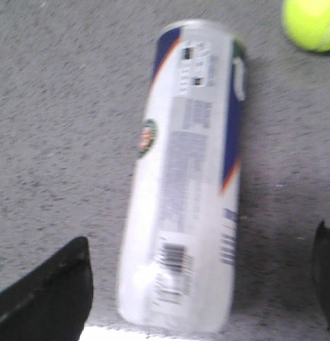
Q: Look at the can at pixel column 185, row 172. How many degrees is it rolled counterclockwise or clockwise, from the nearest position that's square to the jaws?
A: Clockwise by 11 degrees.
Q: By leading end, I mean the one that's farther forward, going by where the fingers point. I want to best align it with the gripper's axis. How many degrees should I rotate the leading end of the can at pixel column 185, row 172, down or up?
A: Turn it down by 50 degrees.
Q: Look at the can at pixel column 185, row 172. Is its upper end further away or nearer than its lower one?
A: Further away.
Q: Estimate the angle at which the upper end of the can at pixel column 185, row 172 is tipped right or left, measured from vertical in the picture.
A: Right by 9 degrees.
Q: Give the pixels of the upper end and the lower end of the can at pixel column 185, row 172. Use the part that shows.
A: column 208, row 21 and column 162, row 328
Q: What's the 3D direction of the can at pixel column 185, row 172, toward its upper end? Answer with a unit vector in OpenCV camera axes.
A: x=0.16, y=-0.94, z=0.29
